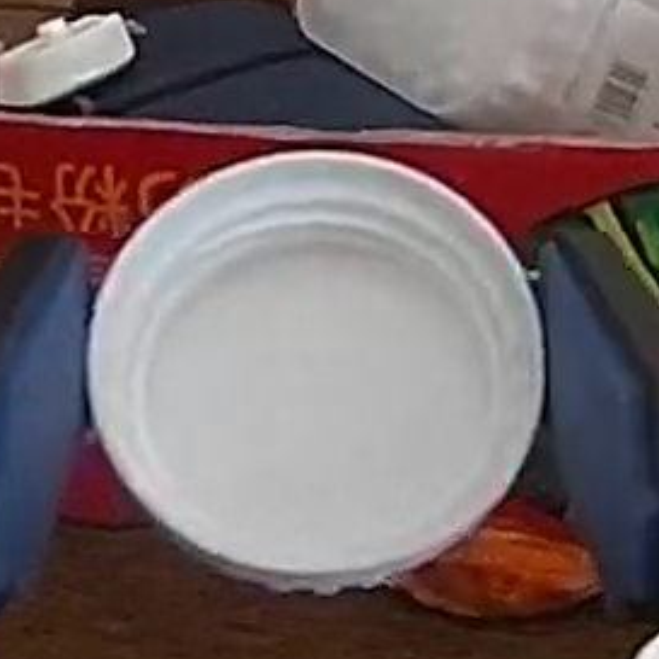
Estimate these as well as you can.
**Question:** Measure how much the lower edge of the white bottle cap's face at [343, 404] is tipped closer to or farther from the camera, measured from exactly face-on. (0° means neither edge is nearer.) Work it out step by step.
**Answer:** Normal (right, down, forward): (-0.02, -0.26, -0.97)
Result: closer to the camera by 13 degrees

